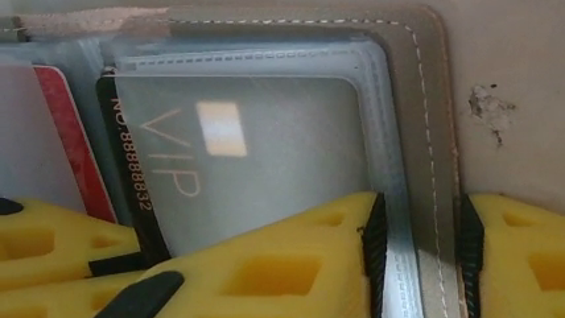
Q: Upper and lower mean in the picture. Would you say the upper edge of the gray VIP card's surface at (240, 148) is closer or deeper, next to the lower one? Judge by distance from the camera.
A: Closer
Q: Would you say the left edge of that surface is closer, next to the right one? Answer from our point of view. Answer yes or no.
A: No
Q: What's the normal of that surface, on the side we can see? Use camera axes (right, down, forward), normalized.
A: (-0.49, 0.50, -0.71)
